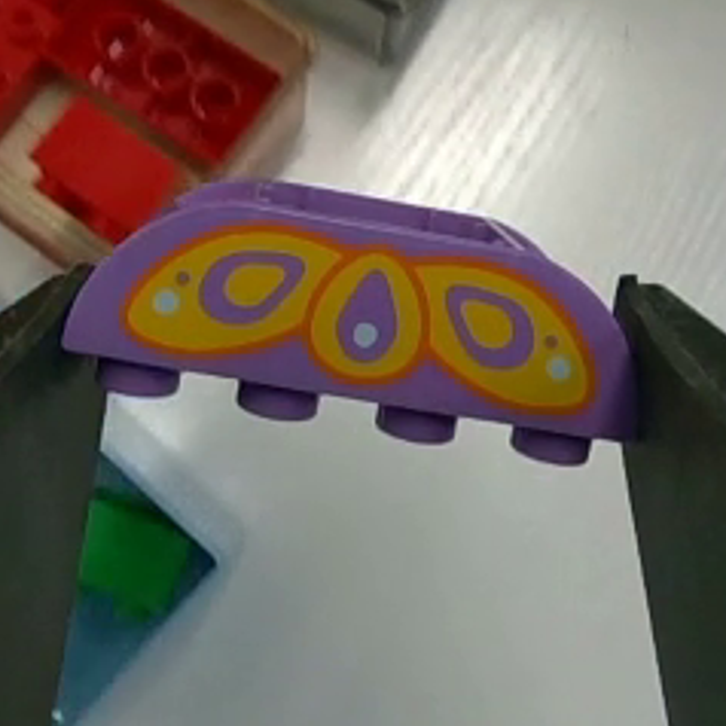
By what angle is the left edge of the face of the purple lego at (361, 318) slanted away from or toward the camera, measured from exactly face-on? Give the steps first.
Normal (right, down, forward): x=0.00, y=0.26, z=-0.96
Result: 0°
